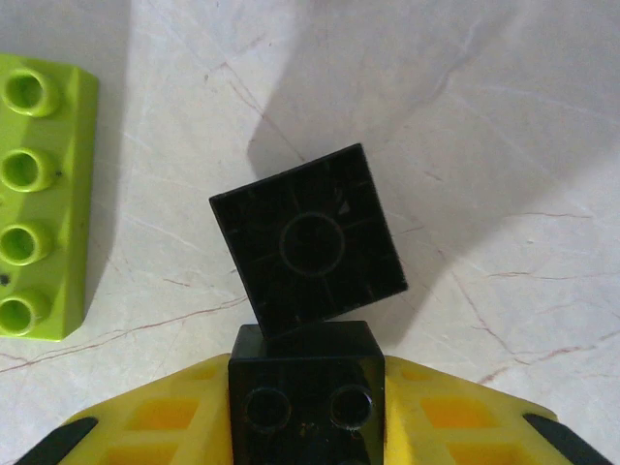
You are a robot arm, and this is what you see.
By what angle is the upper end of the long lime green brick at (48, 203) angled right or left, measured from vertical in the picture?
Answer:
2 degrees right
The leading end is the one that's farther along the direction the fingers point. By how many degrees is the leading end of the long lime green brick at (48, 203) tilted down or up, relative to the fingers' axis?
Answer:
71 degrees up
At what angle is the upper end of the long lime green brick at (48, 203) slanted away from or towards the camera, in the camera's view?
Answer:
7 degrees towards
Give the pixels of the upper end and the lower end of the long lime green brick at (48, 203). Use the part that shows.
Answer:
(54, 61) and (44, 341)
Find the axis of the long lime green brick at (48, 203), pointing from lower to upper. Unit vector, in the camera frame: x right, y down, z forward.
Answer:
x=0.12, y=-0.99, z=-0.12
